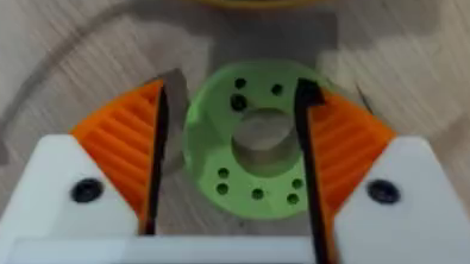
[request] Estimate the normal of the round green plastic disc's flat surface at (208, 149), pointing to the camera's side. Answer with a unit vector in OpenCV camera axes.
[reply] x=0.04, y=0.29, z=-0.96
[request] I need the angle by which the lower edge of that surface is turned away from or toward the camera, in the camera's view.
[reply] Away from the camera by 19 degrees
